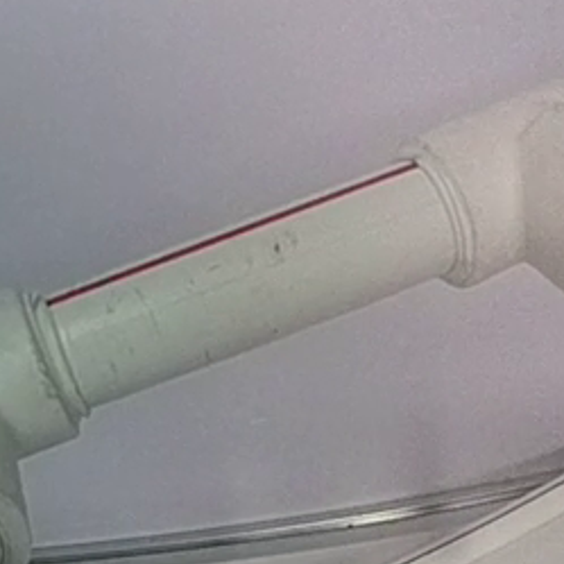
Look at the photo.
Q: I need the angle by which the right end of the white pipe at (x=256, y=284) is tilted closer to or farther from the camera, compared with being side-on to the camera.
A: 11° farther.
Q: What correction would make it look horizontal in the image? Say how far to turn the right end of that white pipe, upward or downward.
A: Turn it 22° down.
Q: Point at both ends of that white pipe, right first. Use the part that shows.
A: (x=444, y=209) and (x=68, y=357)
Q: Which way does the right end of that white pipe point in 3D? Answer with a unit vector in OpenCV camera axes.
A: (0.91, -0.36, 0.21)
